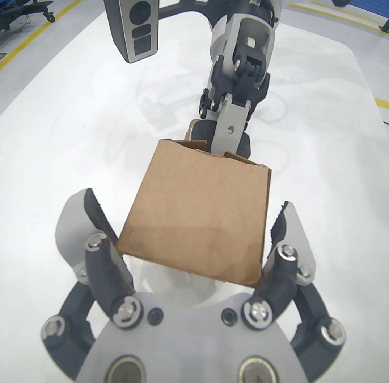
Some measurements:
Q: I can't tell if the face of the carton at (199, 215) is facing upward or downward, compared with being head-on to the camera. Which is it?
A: upward
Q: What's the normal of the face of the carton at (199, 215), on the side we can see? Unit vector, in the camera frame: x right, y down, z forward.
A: (0.09, -0.46, -0.88)
